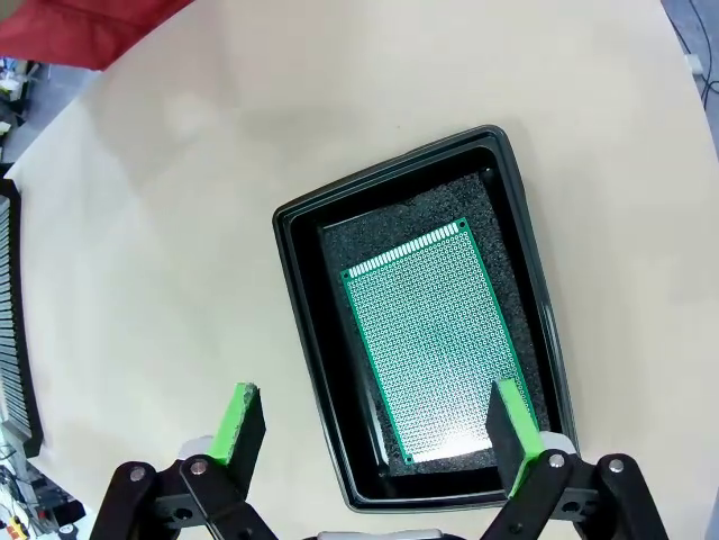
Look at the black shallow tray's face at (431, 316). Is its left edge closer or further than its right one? Further.
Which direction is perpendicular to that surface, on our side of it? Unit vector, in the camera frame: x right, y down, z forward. x=-0.43, y=-0.02, z=-0.90
